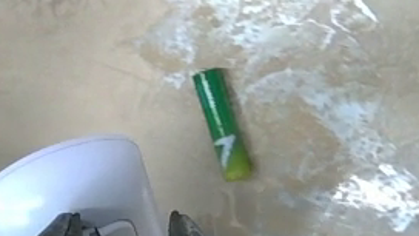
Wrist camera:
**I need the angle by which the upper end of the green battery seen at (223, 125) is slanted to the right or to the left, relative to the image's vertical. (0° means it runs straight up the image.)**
19 deg to the left

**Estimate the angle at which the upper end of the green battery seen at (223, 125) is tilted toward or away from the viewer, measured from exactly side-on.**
2 deg away from the viewer

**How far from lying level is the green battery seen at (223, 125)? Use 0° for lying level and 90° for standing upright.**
0 deg

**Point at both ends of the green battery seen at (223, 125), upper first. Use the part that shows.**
(204, 70) and (241, 179)

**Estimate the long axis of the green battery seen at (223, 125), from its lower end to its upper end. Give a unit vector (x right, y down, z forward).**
(-0.32, -0.95, 0.04)

